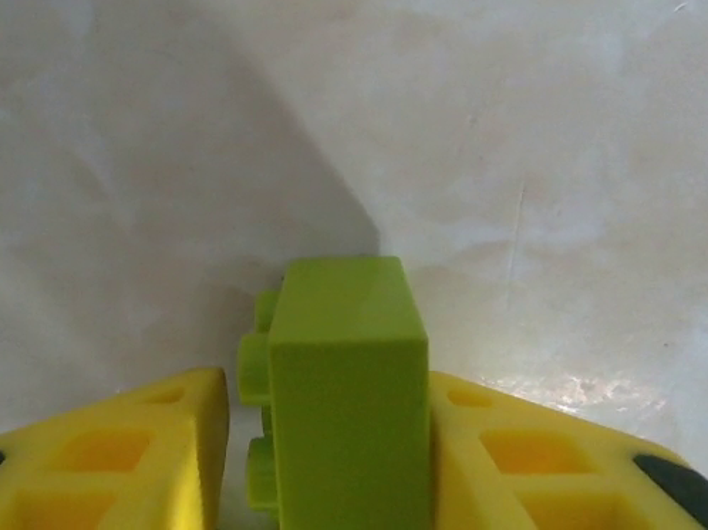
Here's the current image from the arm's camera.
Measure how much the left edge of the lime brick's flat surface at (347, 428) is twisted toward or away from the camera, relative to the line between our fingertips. 2° away.
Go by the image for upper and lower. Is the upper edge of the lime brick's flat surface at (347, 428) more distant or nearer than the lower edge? Nearer.
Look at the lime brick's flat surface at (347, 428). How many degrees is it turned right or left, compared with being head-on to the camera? 1° right.
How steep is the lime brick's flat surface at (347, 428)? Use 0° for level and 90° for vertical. 3°.
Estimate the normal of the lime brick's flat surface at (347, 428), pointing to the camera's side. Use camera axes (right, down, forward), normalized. (0.03, 0.33, -0.95)
